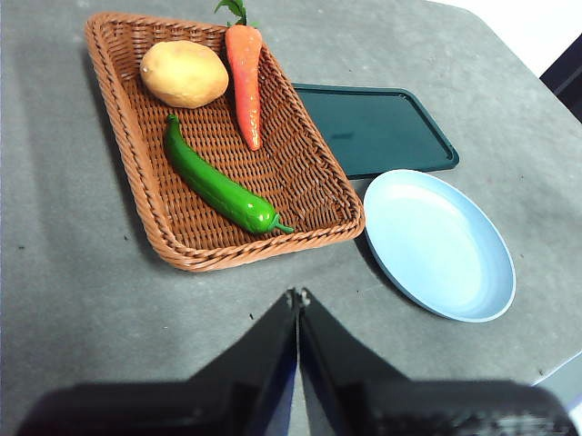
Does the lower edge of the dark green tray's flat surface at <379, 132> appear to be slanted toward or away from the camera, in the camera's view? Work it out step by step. Normal (right, down, forward): [0.37, -0.56, -0.74]
Result: toward the camera
